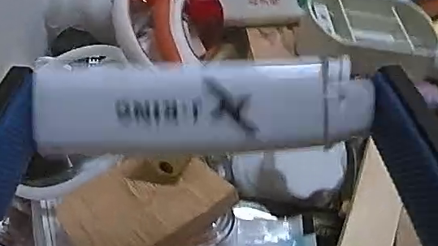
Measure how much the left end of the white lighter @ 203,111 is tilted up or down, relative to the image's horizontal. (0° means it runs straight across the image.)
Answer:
down by 3 deg
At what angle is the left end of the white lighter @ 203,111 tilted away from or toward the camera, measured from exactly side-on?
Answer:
toward by 1 deg
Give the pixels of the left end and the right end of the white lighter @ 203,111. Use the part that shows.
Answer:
32,112 and 373,96
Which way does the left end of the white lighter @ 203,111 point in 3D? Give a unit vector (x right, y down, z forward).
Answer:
[-1.00, 0.05, -0.05]
